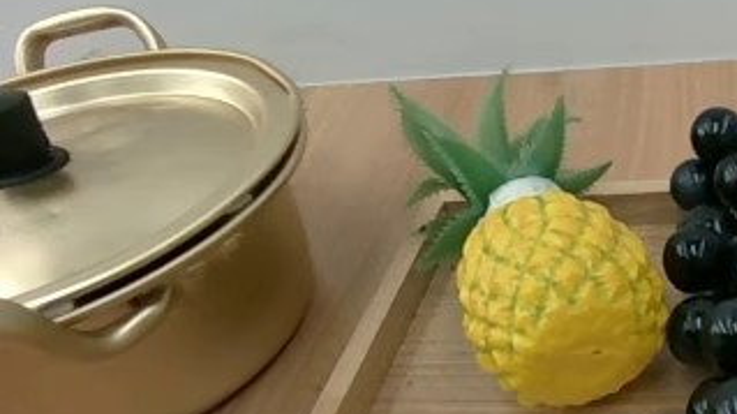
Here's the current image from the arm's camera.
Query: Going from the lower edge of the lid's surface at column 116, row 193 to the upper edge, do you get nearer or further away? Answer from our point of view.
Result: Further away.
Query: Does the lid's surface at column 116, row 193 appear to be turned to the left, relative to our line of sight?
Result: Yes.
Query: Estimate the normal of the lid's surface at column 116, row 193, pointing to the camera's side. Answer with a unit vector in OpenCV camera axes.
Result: x=-0.20, y=-0.79, z=-0.58
